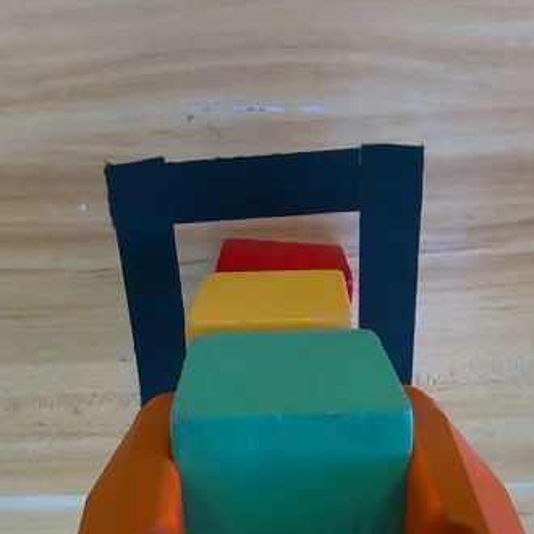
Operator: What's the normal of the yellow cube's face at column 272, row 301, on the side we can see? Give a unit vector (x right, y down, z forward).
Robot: [0.01, -0.93, -0.37]
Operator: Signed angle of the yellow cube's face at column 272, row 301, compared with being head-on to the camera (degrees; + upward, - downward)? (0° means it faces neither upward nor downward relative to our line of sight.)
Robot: 65
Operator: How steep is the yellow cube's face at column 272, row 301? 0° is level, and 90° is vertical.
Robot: 84 degrees
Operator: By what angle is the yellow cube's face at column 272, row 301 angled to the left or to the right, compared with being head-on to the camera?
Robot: 2 degrees right
